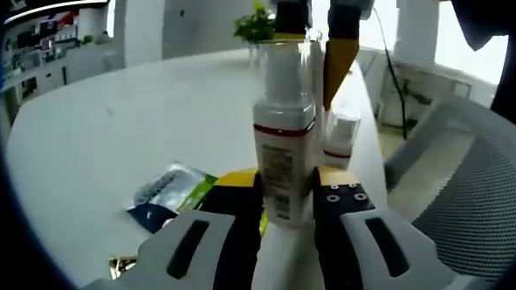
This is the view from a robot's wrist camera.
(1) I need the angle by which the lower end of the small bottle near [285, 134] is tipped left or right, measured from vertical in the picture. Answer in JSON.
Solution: {"direction": "none", "degrees": 0}
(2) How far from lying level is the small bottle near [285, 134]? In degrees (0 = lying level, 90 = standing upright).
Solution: 83°
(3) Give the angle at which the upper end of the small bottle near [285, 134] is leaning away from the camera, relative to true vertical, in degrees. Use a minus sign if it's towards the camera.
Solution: 3
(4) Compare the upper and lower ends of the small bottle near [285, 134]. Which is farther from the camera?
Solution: Lower
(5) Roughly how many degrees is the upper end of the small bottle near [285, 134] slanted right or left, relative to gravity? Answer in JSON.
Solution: {"direction": "left", "degrees": 6}
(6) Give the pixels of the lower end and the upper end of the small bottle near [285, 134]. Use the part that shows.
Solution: [284, 226] and [285, 40]
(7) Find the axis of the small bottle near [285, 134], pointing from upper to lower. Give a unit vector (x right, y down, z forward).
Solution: [0.05, 0.86, 0.50]
